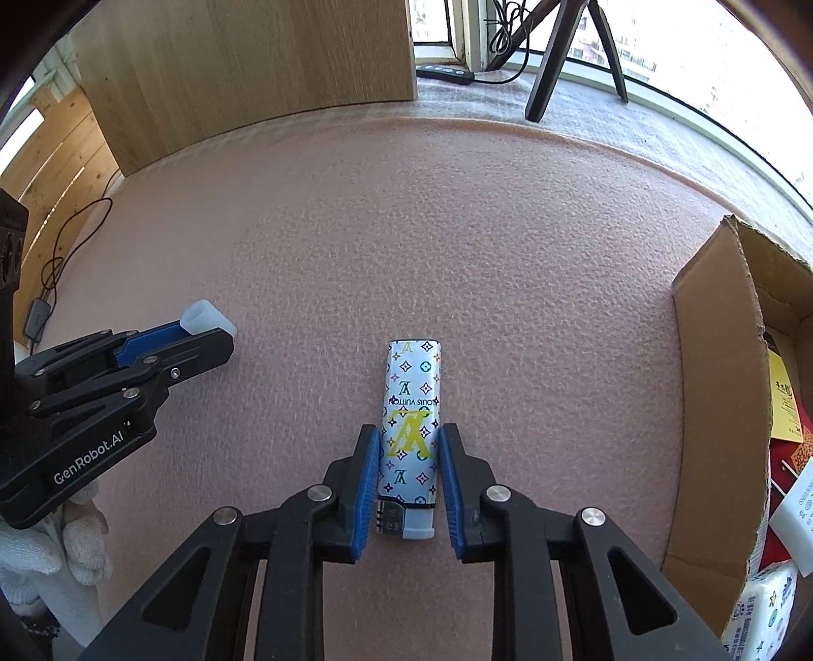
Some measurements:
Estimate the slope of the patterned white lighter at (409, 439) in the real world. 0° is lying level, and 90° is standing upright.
4°

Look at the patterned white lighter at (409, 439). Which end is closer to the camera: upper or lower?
The lower end

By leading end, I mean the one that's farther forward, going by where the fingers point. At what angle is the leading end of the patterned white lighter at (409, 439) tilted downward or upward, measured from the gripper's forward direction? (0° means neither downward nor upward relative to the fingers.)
52° upward

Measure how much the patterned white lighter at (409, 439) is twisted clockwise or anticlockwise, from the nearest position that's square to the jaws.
4° clockwise

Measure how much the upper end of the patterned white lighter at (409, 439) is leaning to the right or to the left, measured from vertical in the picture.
3° to the right

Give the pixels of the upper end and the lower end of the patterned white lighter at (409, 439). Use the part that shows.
(414, 338) and (403, 539)

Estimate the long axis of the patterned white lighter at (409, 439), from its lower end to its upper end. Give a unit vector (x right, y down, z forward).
(0.06, -0.89, 0.46)

